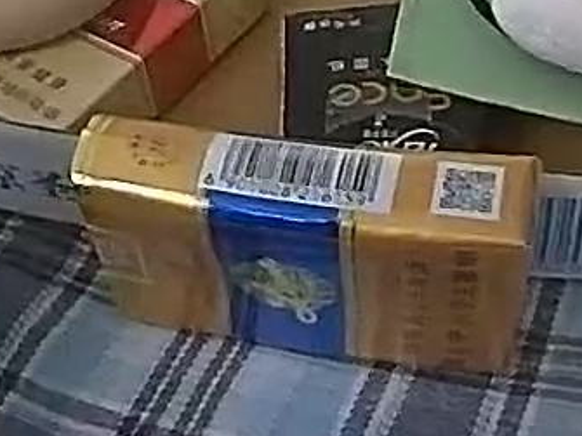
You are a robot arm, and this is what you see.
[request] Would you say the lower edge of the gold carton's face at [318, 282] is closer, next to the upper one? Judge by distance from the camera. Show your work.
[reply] Normal (right, down, forward): [-0.23, 0.80, -0.55]
Result: Nope
